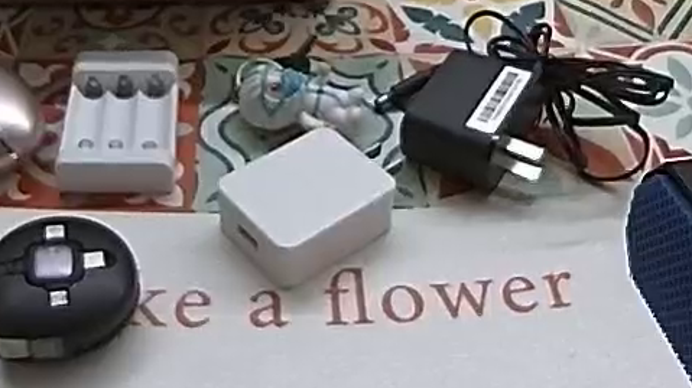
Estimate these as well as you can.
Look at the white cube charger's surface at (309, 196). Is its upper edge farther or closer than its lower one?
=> Farther
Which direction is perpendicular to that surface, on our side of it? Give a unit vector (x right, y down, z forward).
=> [0.03, -0.69, -0.72]
